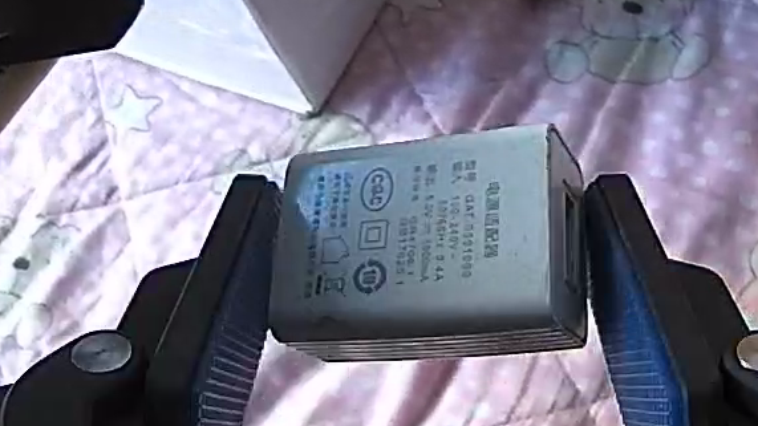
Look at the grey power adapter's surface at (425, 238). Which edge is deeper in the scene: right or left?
the left edge
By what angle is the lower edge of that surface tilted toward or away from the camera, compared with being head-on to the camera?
19 deg toward the camera
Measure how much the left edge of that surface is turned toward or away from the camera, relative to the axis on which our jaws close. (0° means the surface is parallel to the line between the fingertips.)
17 deg away from the camera
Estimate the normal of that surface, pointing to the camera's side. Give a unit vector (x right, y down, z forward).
x=-0.34, y=-0.34, z=-0.88
